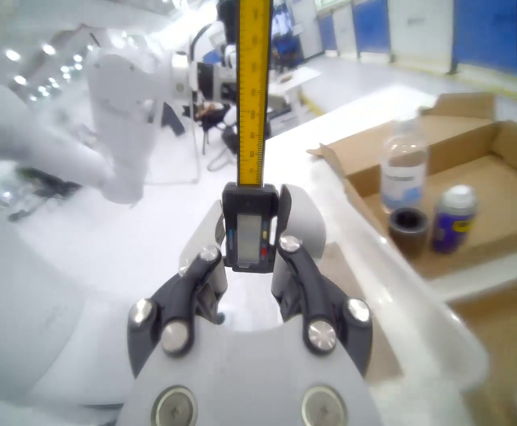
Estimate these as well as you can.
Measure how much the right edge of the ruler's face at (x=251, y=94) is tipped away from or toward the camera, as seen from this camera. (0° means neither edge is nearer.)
4° toward the camera.
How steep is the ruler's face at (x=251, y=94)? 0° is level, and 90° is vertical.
78°.
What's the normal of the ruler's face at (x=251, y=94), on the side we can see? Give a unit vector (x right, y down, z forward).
x=-0.04, y=0.50, z=-0.86
